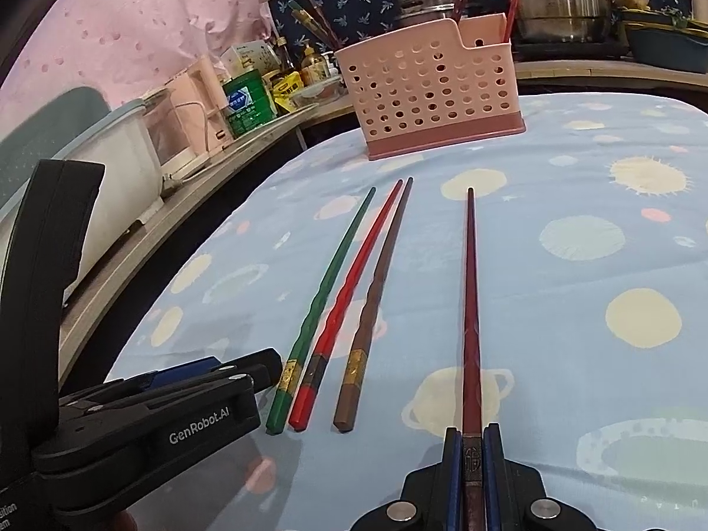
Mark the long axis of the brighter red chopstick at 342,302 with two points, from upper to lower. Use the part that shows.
401,179 and 294,430
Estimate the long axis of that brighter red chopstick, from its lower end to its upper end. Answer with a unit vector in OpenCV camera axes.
[0.28, -0.61, 0.74]
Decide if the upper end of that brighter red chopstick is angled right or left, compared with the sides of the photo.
right
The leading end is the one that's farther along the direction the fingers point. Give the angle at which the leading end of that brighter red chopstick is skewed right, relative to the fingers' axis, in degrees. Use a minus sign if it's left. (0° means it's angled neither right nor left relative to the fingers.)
4
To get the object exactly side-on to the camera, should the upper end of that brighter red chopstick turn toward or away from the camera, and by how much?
turn it toward the camera by 50 degrees
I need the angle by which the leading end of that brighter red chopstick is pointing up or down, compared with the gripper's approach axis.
up by 35 degrees
